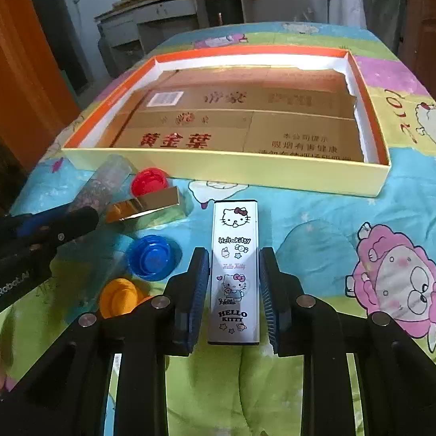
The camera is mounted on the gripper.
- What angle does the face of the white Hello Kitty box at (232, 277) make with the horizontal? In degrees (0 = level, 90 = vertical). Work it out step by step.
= Normal (right, down, forward): [-0.19, -0.50, -0.84]
Up: [-0.19, -0.54, -0.82]
Result: 3 degrees
